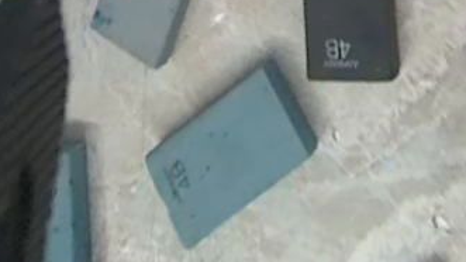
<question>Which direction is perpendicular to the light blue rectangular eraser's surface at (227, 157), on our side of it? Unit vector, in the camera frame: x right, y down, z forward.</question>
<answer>[-0.37, 0.29, -0.88]</answer>
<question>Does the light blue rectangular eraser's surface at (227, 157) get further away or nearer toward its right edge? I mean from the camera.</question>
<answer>Nearer</answer>
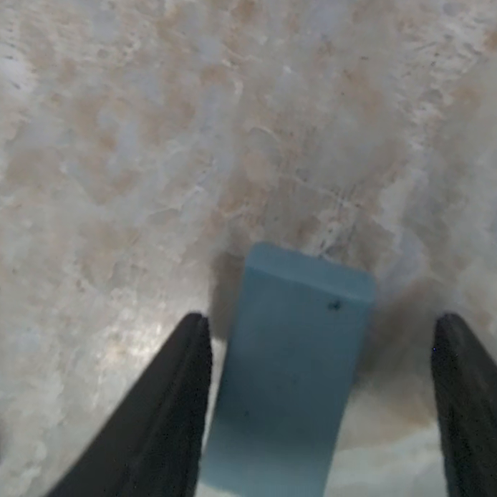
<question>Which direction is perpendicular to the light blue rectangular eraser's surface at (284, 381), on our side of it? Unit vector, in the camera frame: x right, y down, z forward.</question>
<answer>[-0.22, 0.37, -0.90]</answer>
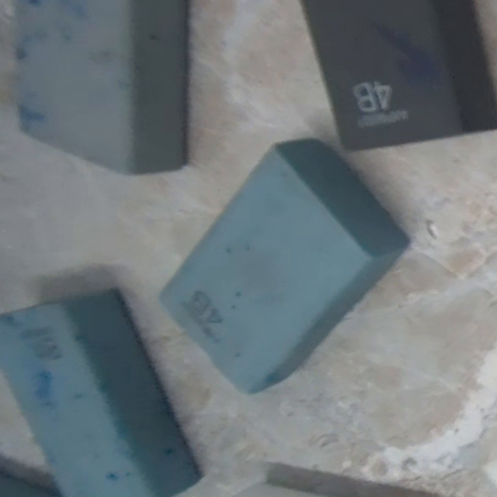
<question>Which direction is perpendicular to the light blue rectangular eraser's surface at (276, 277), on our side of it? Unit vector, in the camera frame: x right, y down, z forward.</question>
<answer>[-0.75, 0.27, -0.60]</answer>
